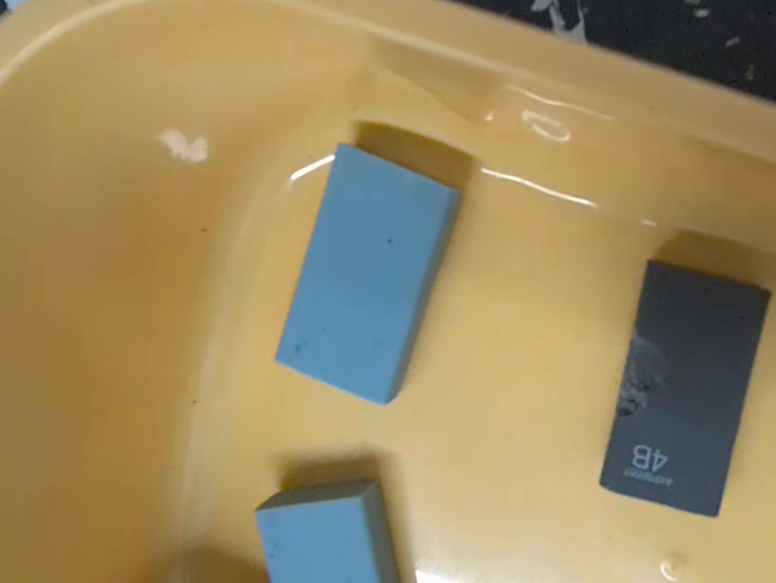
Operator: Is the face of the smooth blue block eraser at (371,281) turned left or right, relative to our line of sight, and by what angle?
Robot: Left by 19 degrees.
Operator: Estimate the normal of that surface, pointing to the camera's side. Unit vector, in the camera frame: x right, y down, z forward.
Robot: x=-0.31, y=0.14, z=-0.94
